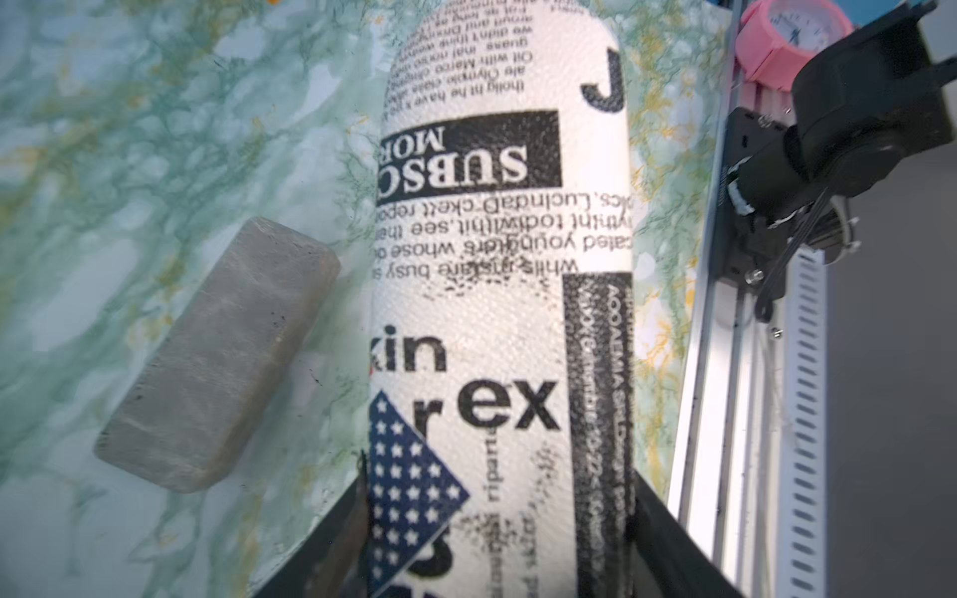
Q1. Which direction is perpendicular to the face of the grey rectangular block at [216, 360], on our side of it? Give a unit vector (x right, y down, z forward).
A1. (0.08, -0.26, -0.96)

